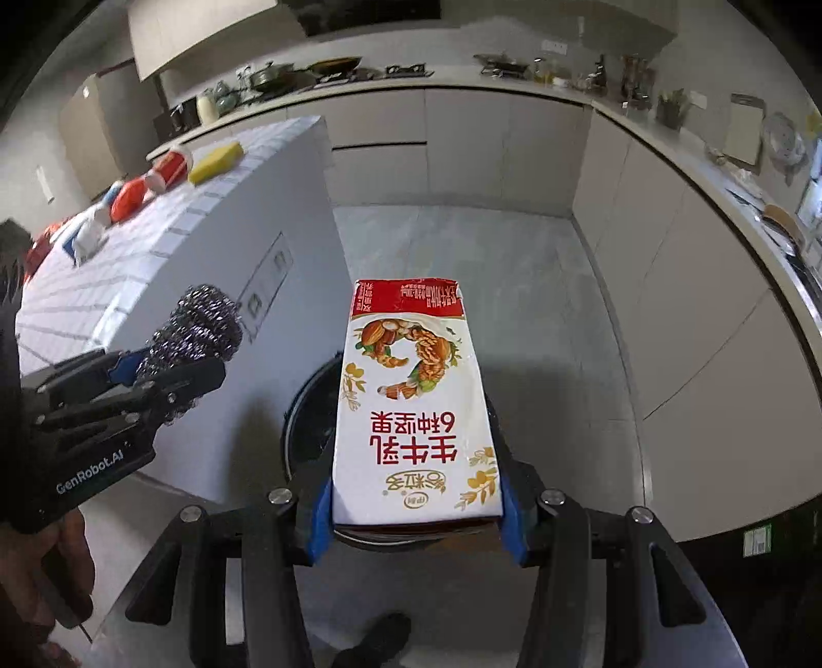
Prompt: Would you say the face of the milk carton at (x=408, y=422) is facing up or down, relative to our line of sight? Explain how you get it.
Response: Normal (right, down, forward): x=-0.01, y=-0.66, z=-0.75
Result: up

